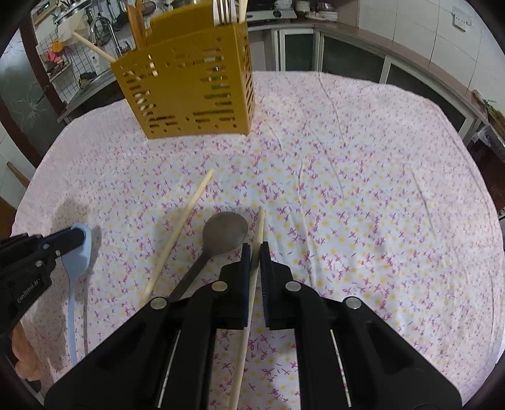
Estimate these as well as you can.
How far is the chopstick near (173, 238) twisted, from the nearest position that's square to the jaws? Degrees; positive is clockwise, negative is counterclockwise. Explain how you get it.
Ends: upper (212, 168); lower (140, 308)
Axis, lower to upper (right, down, forward): (0.36, -0.83, 0.44)
Fingers: (0.00, -0.27, 0.96)
Result: 28

